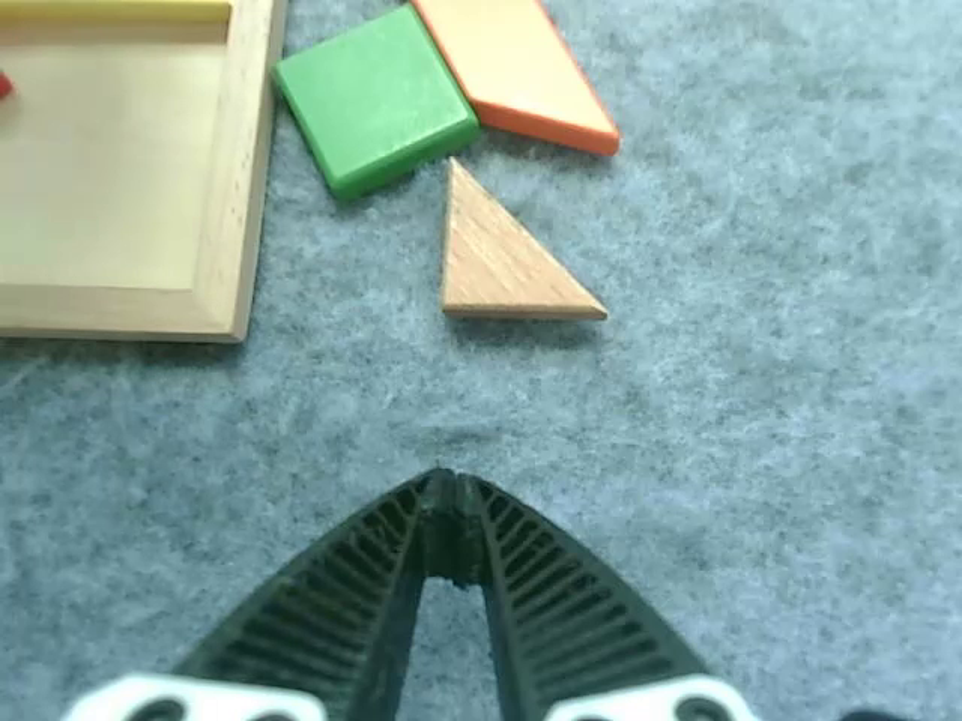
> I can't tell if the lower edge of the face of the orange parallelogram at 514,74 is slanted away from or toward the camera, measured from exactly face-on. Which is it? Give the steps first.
Normal (right, down, forward): [-0.03, -0.23, -0.97]
Result: toward
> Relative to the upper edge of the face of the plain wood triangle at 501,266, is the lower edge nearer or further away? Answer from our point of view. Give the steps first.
Normal (right, down, forward): [-0.05, -0.23, -0.97]
Result: nearer
